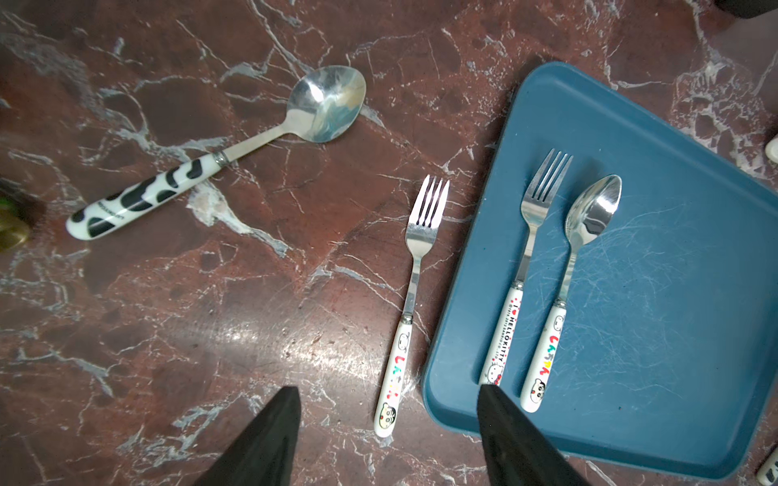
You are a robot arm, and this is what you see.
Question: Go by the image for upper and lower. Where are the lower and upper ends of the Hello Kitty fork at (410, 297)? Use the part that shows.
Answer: (383, 437) and (433, 176)

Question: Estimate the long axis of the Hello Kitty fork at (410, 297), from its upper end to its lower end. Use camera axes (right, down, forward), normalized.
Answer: [-0.20, 0.98, -0.02]

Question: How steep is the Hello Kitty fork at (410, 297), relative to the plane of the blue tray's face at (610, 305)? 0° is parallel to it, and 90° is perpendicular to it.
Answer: 5 degrees

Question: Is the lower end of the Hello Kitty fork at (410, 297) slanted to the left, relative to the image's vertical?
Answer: Yep

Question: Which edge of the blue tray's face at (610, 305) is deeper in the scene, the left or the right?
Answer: The right edge

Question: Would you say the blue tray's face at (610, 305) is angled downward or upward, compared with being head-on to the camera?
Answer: Downward

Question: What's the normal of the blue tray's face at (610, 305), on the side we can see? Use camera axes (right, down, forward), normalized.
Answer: [0.20, 0.11, -0.97]

